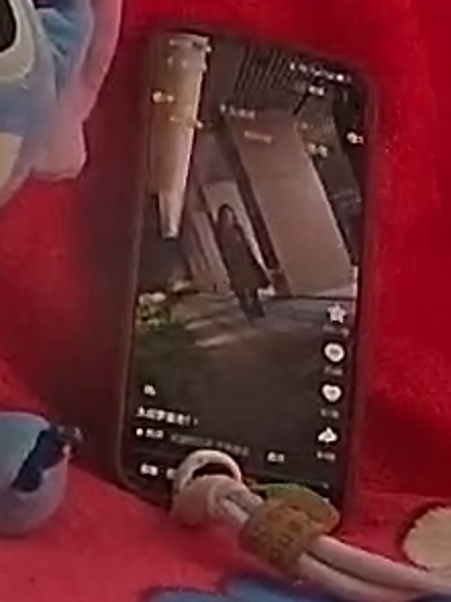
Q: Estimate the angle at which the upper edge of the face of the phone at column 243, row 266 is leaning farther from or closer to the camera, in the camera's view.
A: 18 deg farther.
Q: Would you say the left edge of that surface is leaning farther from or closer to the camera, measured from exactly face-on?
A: Closer.
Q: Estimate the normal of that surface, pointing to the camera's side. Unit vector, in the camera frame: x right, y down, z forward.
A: (0.22, -0.27, -0.94)
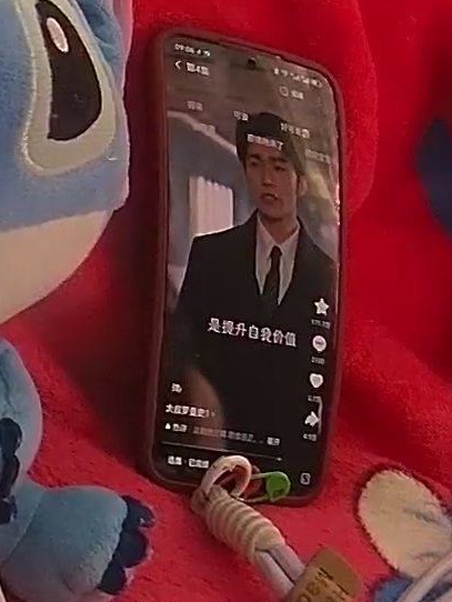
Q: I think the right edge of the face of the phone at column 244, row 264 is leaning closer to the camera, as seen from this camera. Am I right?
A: No.
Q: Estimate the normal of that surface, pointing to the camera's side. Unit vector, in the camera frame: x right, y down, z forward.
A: (0.41, 0.00, -0.91)
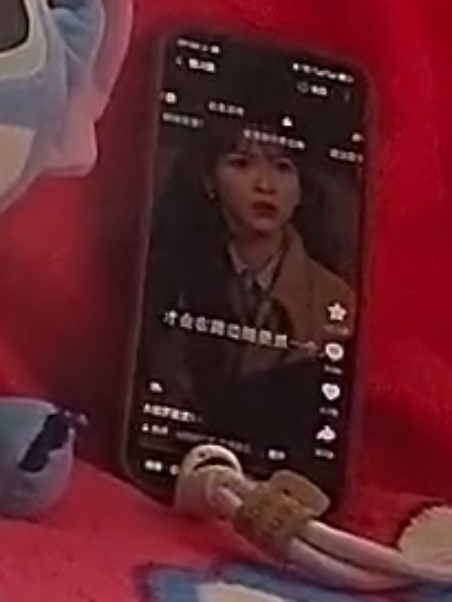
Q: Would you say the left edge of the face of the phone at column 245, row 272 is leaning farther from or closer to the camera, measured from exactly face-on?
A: Closer.
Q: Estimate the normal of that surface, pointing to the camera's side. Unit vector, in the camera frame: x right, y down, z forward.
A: (0.20, -0.29, -0.94)
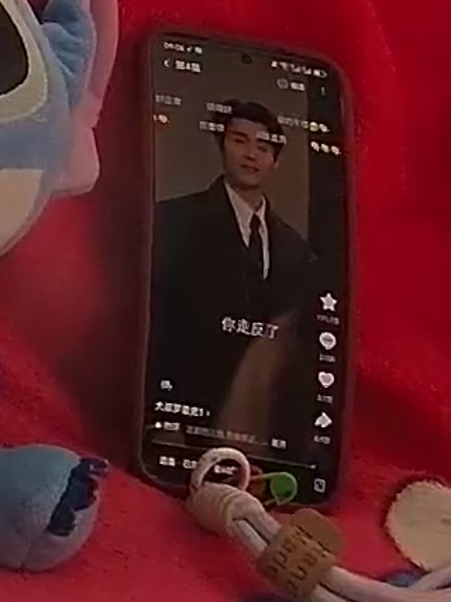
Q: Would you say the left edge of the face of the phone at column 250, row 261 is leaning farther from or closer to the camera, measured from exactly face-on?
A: Closer.
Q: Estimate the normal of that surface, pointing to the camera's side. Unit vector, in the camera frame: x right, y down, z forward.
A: (0.25, -0.15, -0.96)
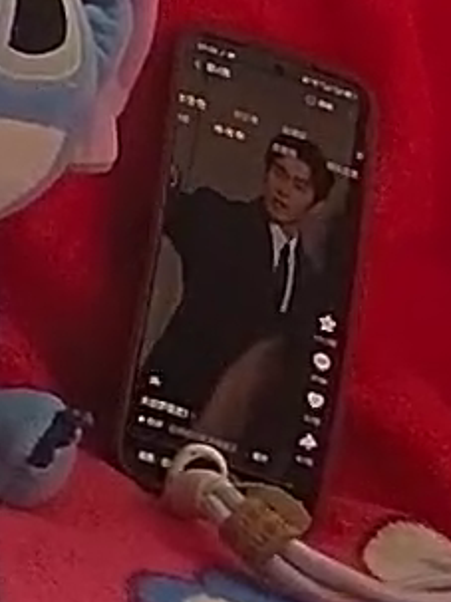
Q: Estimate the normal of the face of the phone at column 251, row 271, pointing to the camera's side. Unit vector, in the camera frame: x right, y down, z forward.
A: (0.24, -0.23, -0.94)
